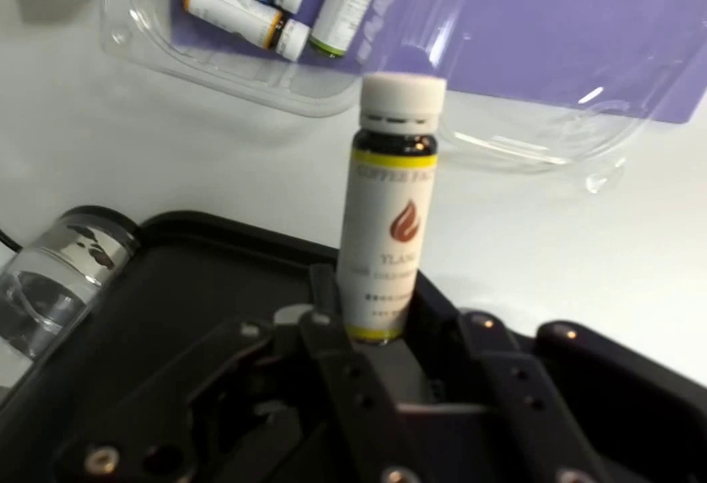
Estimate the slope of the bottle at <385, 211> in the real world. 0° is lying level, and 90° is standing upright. 13 degrees.
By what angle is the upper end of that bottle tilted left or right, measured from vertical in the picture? Right by 7 degrees.
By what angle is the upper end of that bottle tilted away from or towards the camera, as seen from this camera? Towards by 16 degrees.
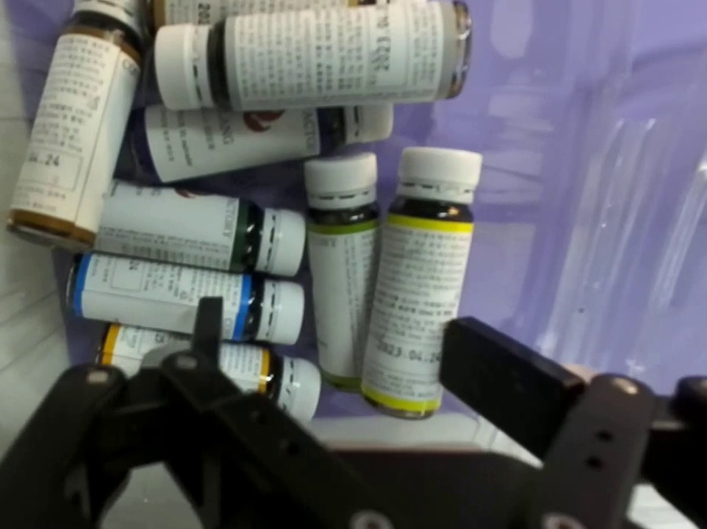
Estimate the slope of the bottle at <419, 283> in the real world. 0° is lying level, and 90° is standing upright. 6 degrees.
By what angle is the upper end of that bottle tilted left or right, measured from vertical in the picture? Right by 10 degrees.
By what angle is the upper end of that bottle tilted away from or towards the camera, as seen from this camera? Towards by 11 degrees.
